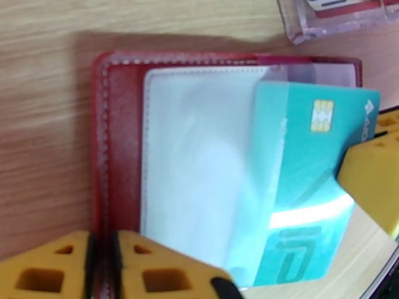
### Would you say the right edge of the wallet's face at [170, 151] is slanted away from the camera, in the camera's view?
Yes

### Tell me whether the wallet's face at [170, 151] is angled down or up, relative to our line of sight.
Down

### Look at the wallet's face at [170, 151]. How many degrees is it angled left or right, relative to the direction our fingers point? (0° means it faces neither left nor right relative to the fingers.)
Right by 11°

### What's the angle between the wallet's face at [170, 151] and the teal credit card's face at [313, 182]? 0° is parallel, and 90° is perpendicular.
24°

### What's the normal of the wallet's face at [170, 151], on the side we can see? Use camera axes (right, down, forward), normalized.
[0.47, 0.24, -0.85]

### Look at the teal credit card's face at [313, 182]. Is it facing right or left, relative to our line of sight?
Right

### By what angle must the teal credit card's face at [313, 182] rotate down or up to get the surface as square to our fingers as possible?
Turn it down by 20°

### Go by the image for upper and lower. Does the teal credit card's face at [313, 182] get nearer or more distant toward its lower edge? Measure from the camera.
More distant

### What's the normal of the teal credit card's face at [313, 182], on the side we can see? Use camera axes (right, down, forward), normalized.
[0.07, 0.31, -0.95]

